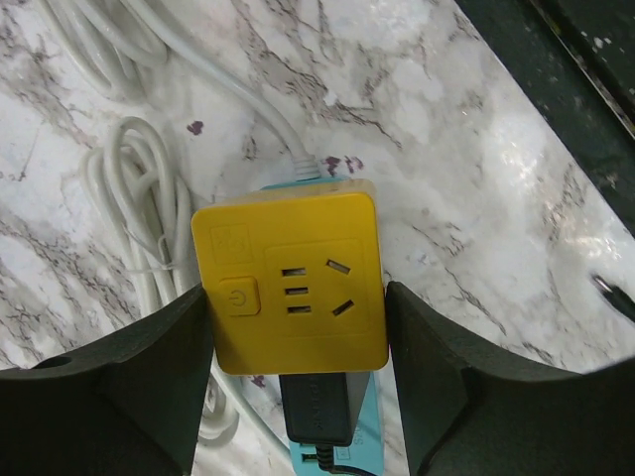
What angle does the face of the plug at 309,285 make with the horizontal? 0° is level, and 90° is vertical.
2°.
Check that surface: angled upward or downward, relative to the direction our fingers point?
Up.
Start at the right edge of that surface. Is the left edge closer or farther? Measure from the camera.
Farther.
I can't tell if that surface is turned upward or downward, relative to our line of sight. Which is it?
Down.
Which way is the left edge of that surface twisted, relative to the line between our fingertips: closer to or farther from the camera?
Farther.
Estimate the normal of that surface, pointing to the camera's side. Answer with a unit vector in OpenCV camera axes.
x=-0.15, y=0.18, z=-0.97
